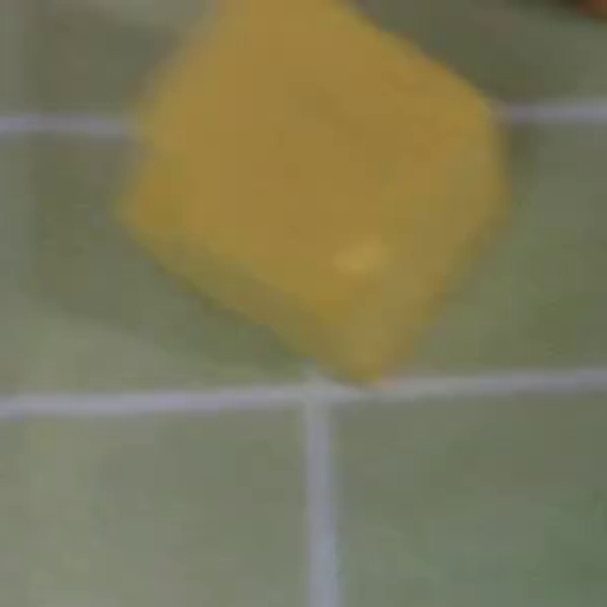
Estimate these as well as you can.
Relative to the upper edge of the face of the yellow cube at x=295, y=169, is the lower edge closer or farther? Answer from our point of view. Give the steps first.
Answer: Normal (right, down, forward): (-0.14, -0.28, -0.95)
Result: Closer.
